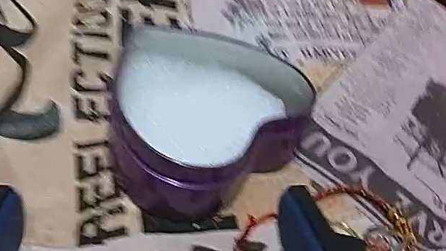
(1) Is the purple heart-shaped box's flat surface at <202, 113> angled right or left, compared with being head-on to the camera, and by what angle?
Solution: 8° right.
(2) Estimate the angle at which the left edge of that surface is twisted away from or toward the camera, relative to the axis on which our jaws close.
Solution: 0°.
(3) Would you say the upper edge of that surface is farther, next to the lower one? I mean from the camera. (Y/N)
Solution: Y
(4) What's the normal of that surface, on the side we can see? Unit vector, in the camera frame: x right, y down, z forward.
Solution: [0.11, -0.80, -0.59]
